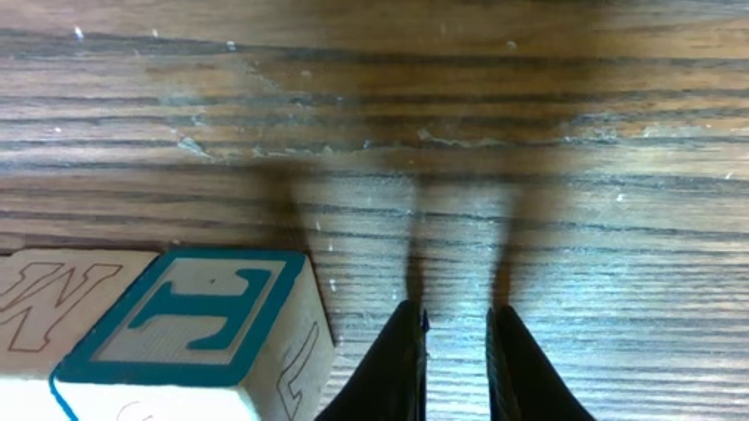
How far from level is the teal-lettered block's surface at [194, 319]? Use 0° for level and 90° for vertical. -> 87 deg
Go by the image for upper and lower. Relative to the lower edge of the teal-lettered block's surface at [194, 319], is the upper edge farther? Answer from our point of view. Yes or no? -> yes
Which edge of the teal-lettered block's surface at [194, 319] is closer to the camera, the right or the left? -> right
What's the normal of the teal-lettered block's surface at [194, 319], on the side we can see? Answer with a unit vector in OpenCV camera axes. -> [-0.12, -0.77, -0.63]
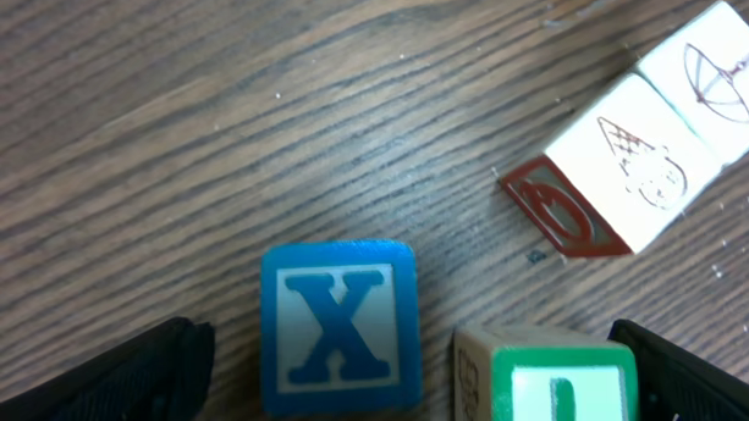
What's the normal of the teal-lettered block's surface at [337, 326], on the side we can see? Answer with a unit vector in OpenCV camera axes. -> [0.04, -0.12, -0.99]
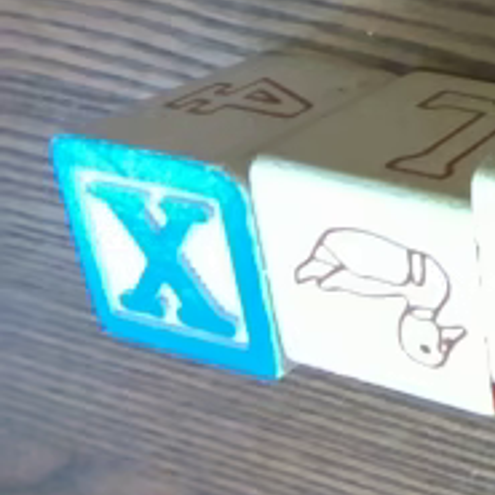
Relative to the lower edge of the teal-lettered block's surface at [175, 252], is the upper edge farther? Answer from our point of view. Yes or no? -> no
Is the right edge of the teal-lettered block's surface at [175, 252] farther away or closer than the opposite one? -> closer
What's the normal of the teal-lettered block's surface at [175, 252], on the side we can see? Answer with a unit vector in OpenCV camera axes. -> [-0.68, 0.46, -0.57]
